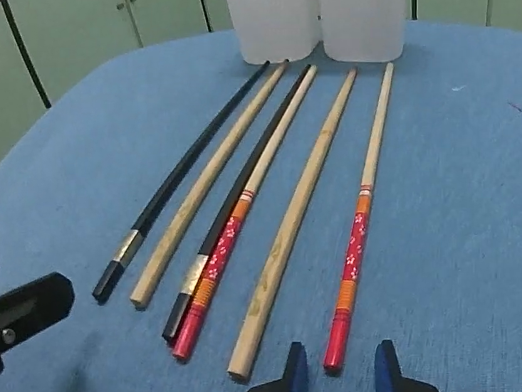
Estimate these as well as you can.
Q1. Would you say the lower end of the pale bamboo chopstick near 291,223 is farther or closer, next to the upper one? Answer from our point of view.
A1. Closer.

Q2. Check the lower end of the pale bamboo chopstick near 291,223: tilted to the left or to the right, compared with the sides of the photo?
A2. To the left.

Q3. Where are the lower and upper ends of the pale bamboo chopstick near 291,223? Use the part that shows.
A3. 235,380 and 354,69

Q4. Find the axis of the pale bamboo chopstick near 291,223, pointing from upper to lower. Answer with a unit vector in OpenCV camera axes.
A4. (-0.33, 0.67, -0.67)

